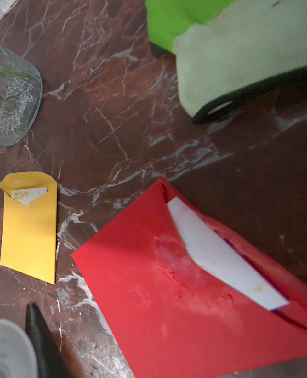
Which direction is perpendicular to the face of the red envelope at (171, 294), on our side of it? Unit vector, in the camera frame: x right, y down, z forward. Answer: (-0.34, -0.10, -0.93)
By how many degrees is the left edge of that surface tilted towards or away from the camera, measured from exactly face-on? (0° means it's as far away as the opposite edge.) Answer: Away by 19 degrees.
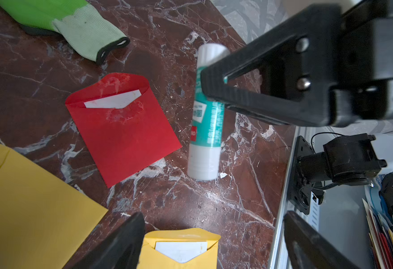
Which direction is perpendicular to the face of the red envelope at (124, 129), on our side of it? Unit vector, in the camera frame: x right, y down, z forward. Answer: (0.45, -0.32, -0.84)
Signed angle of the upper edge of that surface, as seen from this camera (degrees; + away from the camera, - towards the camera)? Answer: 20
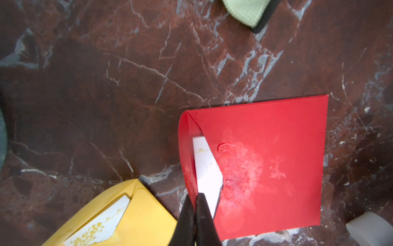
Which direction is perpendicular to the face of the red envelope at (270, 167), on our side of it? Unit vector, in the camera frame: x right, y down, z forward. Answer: (0.06, 0.18, -0.98)
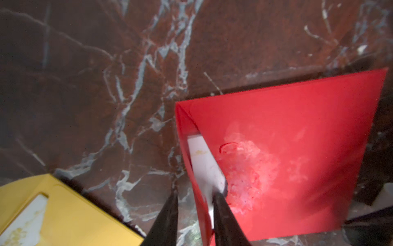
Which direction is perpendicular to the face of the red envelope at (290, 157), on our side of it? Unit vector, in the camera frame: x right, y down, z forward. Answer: (0.05, 0.30, -0.95)
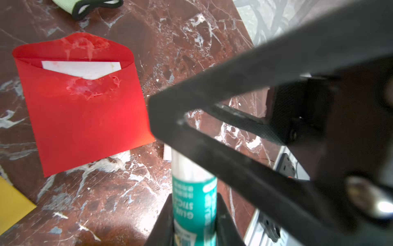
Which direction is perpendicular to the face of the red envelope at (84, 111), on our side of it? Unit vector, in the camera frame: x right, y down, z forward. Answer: (0.58, -0.15, -0.80)
